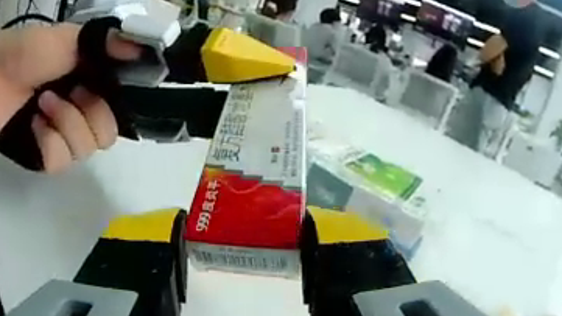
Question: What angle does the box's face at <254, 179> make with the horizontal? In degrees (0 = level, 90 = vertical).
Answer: 26 degrees

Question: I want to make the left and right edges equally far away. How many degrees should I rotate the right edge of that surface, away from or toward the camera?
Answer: turn it toward the camera by 1 degree

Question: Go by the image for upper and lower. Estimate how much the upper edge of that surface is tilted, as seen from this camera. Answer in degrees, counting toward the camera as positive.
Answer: -42

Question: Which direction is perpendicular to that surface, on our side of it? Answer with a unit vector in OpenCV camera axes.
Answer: x=0.05, y=-0.71, z=-0.70

